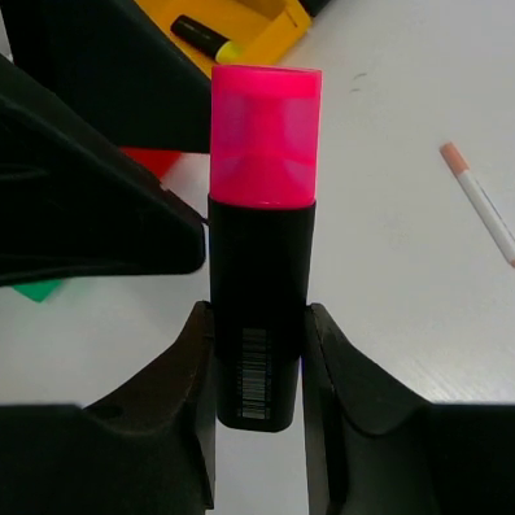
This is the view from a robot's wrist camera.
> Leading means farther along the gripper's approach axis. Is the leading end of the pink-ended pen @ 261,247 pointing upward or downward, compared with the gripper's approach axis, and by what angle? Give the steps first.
Ends: upper 266,66; lower 256,430
Axis, lower to upper (right, down, forward): (0.02, -0.92, -0.40)
Fingers: (0.01, -0.78, 0.63)
Result: Upward by 62 degrees
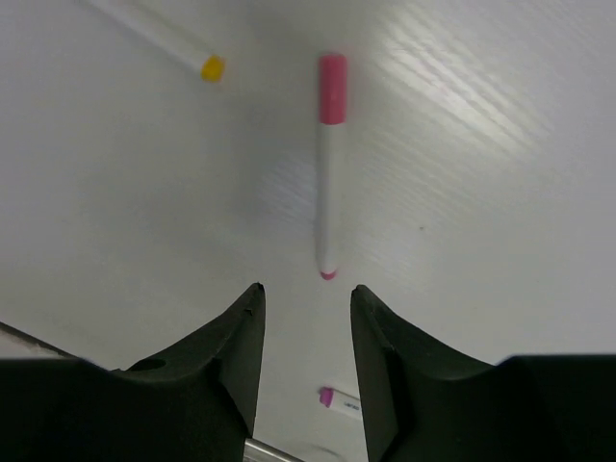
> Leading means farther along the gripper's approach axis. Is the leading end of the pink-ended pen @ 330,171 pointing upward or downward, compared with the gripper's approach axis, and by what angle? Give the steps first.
Ends: upper 335,54; lower 325,279
Axis, lower to upper (right, down, forward): (0.01, -0.87, -0.49)
Fingers: (0.00, -0.75, 0.67)
Result: Upward by 71 degrees
